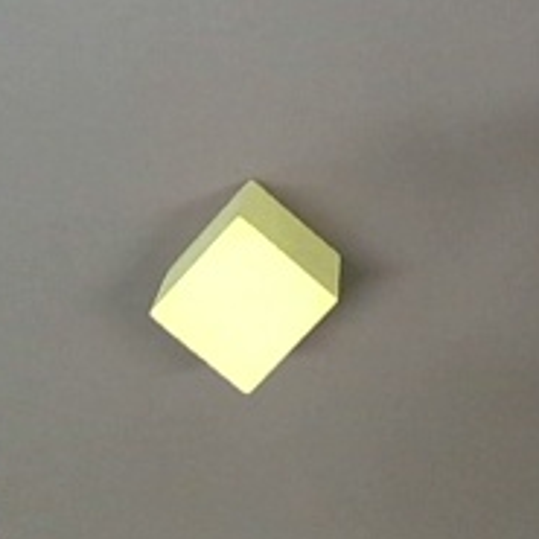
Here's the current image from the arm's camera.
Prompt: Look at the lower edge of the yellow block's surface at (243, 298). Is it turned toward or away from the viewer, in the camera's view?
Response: away from the viewer

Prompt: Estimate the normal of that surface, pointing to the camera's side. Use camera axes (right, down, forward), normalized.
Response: [-0.07, 0.34, -0.94]

